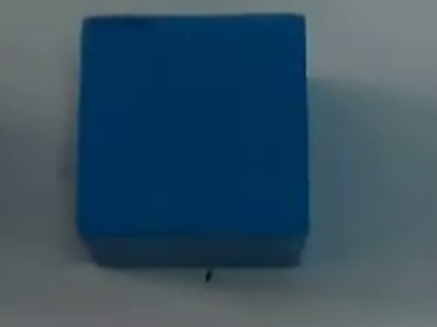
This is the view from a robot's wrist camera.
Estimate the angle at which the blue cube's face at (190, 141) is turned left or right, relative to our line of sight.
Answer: 2° left
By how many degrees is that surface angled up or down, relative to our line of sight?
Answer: 13° up
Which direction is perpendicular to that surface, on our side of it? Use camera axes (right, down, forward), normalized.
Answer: x=-0.01, y=-0.21, z=-0.98
